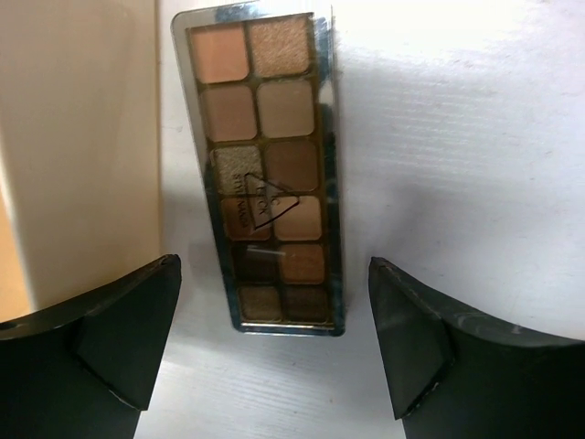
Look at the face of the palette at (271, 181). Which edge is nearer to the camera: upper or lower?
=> Upper
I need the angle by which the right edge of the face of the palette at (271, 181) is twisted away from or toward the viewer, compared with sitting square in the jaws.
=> Toward by 11°
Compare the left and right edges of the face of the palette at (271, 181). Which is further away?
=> Left
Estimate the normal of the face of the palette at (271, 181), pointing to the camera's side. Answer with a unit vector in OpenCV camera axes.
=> [-0.18, 0.41, -0.89]
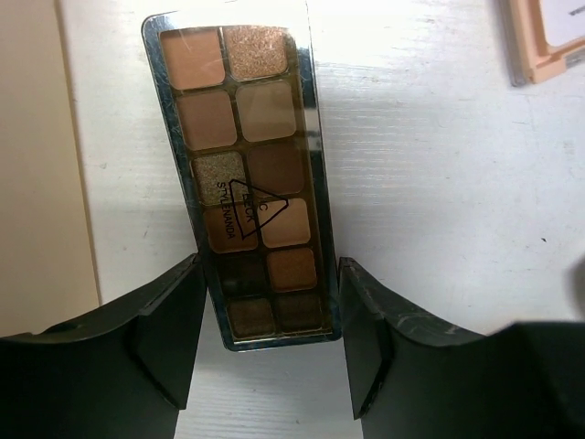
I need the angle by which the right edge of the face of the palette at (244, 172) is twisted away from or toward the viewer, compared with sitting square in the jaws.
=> Away by 1°
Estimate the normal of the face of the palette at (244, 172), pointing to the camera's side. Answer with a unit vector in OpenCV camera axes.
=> [0.03, 0.35, -0.94]
